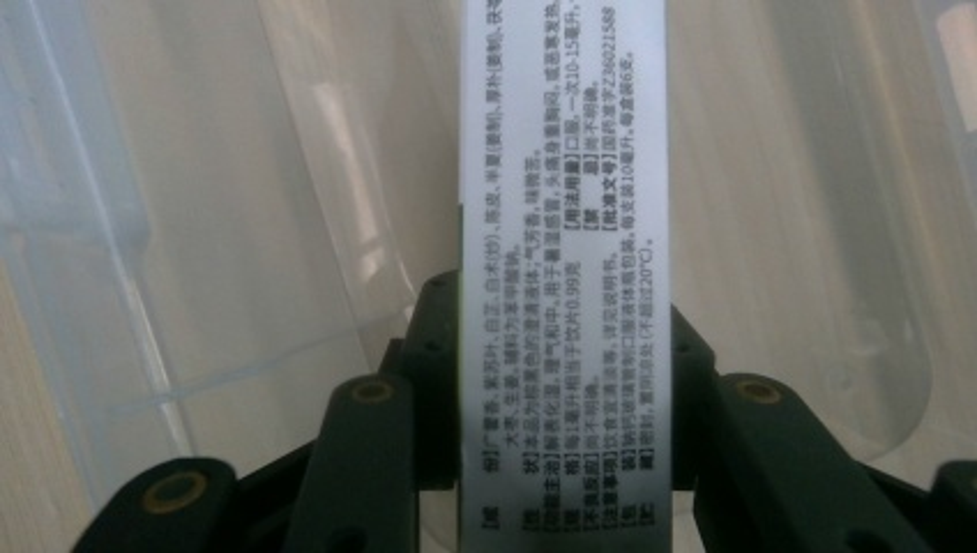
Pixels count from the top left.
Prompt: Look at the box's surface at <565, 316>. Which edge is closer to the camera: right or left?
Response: the left edge

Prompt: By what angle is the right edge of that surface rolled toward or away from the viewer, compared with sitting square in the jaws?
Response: 5° away from the viewer

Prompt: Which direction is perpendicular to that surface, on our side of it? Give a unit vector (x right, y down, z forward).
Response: x=0.09, y=-0.01, z=-1.00

